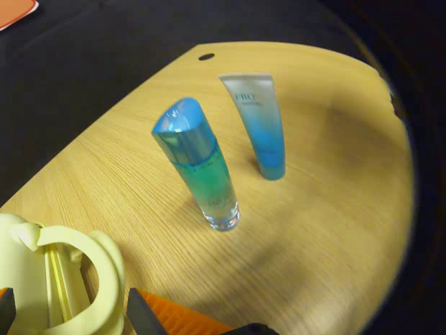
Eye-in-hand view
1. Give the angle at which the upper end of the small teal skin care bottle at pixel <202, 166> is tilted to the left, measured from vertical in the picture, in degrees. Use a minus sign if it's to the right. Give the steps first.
Ends: upper <166, 106>; lower <228, 230>
Result: 27
